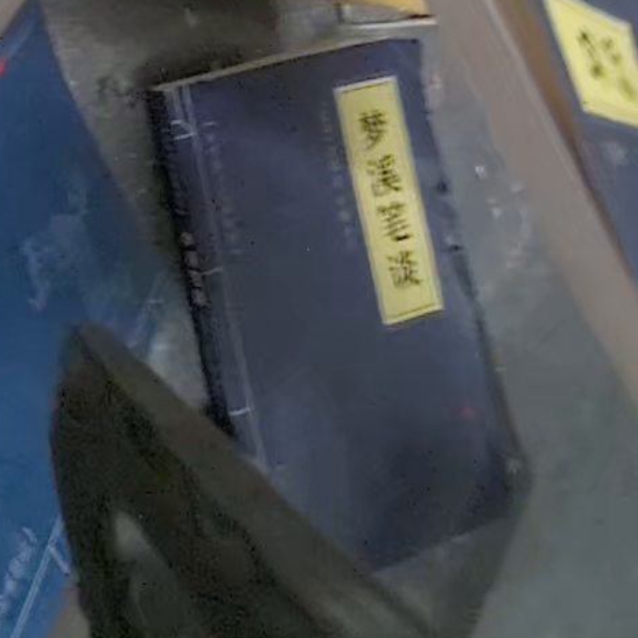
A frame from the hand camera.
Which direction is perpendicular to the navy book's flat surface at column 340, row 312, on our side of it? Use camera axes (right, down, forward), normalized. [0.76, 0.14, -0.64]
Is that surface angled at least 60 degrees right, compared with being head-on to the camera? Nope.
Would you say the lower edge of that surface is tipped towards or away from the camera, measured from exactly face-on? Away.
